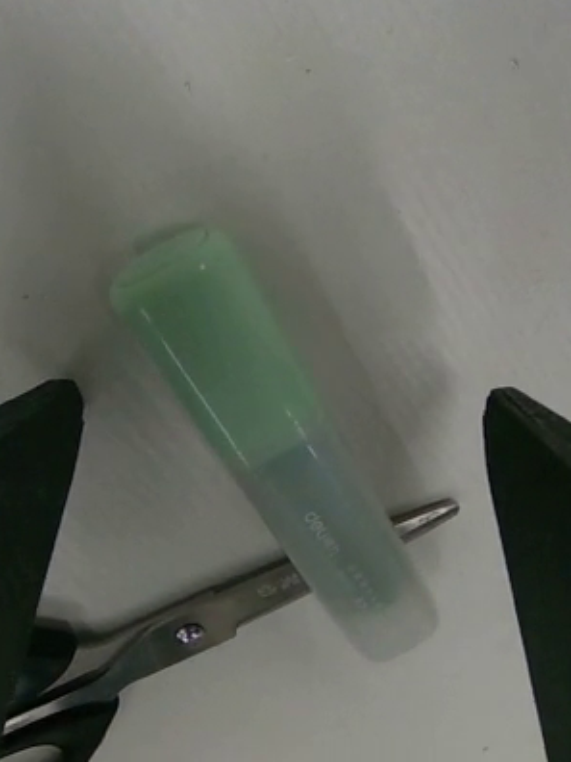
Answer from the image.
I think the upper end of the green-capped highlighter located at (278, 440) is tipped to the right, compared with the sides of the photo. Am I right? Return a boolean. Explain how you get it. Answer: Ends: upper (161, 241); lower (403, 652)
Result: False
